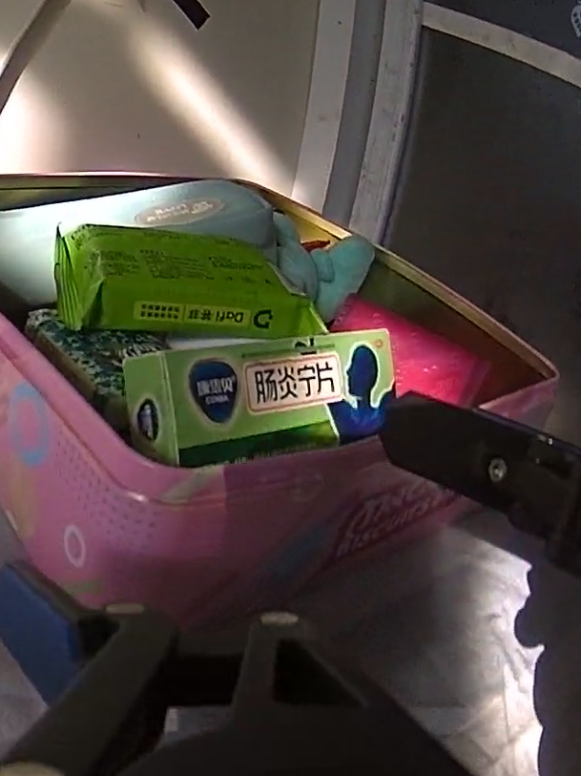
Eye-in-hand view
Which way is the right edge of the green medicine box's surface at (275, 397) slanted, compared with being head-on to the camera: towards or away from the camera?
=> away
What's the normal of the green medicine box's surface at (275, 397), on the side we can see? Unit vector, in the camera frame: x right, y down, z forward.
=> [0.70, -0.12, -0.71]
